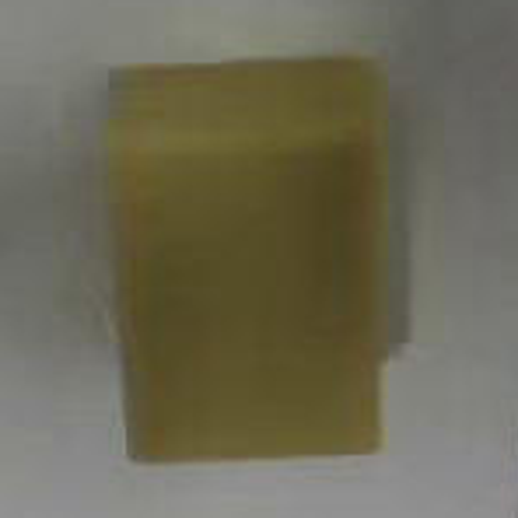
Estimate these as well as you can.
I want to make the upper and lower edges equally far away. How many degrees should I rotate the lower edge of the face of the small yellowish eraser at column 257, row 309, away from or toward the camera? Turn it 36° toward the camera
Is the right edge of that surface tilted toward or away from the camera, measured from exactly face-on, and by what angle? 5° away
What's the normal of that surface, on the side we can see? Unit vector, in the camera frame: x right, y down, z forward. (0.08, 0.57, -0.82)
